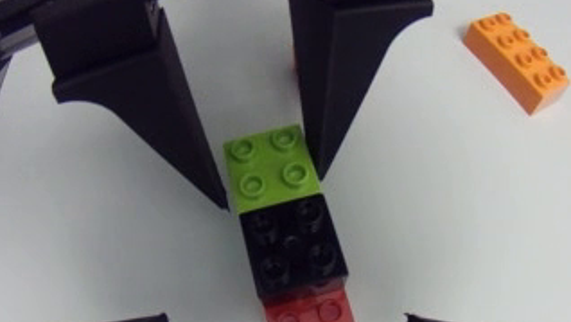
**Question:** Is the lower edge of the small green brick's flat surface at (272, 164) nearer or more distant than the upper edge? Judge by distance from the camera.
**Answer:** nearer

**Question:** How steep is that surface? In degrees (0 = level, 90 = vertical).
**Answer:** 2 degrees

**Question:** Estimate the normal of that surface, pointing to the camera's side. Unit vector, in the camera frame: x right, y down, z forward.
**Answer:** (-0.06, -0.47, -0.88)

